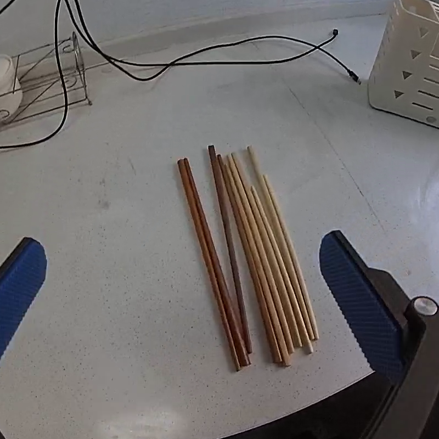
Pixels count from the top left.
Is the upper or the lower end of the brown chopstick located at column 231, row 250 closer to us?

lower

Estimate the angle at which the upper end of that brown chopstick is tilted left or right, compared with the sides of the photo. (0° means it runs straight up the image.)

10° left

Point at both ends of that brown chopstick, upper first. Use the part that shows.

column 211, row 145 and column 248, row 354

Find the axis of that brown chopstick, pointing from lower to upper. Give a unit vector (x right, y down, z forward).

[-0.16, -0.89, 0.44]

